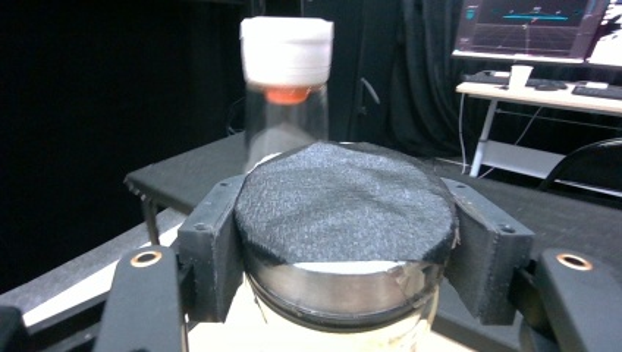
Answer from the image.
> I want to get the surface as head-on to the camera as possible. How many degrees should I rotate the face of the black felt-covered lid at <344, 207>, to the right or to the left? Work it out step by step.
Normal (right, down, forward): [-0.08, -0.79, -0.61]
Result: Turn it right by 1 deg
